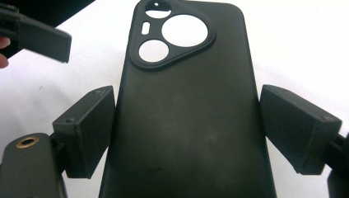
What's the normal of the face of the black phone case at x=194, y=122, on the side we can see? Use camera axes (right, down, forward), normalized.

x=0.00, y=-0.39, z=-0.92

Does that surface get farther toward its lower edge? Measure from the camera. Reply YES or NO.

NO

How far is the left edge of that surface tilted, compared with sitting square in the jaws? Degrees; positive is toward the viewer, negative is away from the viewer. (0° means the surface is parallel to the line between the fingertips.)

-1

